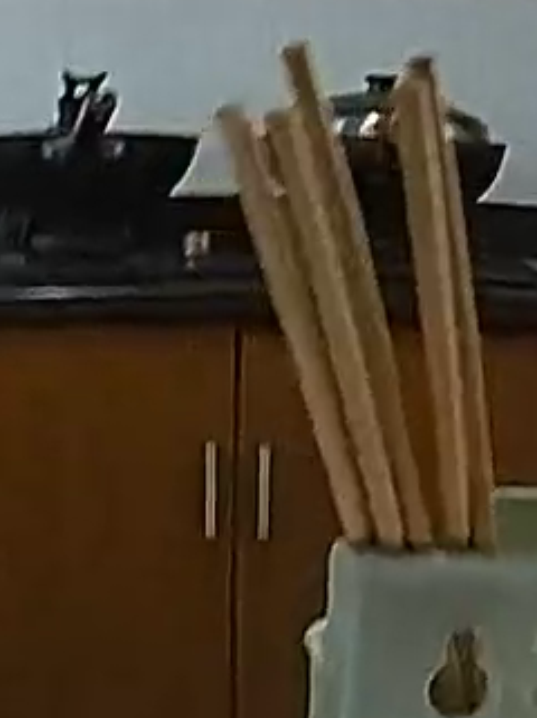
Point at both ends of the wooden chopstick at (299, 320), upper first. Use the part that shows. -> (233, 104) and (360, 539)
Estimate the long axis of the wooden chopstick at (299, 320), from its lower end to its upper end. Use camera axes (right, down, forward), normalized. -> (-0.25, -0.83, -0.50)
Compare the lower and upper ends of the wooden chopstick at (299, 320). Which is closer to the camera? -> upper
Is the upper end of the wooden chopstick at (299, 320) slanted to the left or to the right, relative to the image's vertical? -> left
